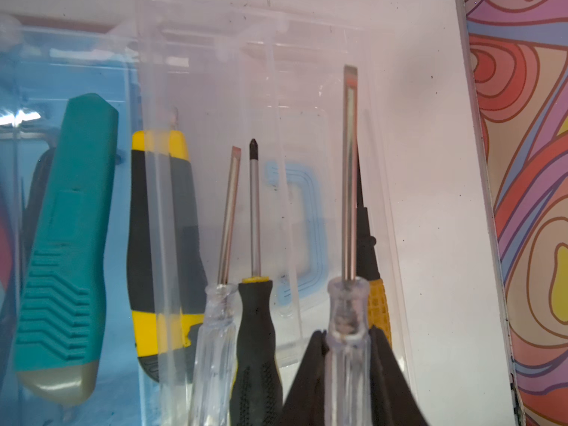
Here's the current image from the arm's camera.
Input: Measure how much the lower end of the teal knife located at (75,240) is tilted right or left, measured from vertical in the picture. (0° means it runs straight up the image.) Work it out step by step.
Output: Ends: lower (64,408); upper (86,92)
Result: 4 degrees left
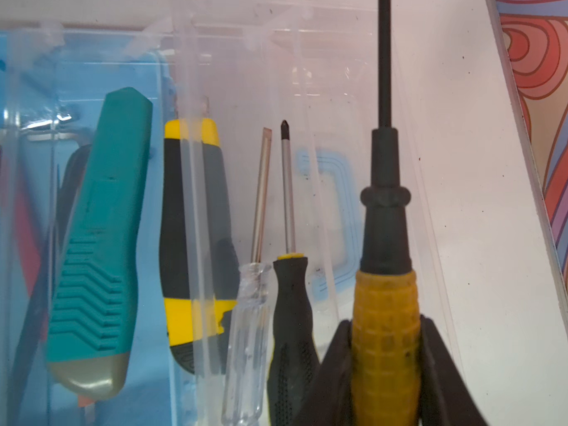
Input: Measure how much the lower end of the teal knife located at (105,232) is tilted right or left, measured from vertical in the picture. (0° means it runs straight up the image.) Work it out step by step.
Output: Ends: lower (75,408); upper (130,87)
Result: 10 degrees left
